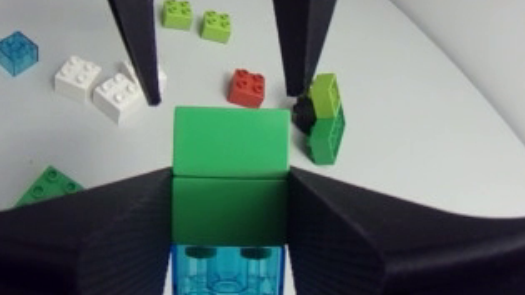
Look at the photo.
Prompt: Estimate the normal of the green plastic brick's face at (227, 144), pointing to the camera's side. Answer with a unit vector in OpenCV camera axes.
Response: (0.14, -0.01, -0.99)

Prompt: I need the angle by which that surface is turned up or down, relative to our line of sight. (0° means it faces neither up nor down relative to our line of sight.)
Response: up by 1 degree

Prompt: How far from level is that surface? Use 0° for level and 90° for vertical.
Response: 40 degrees

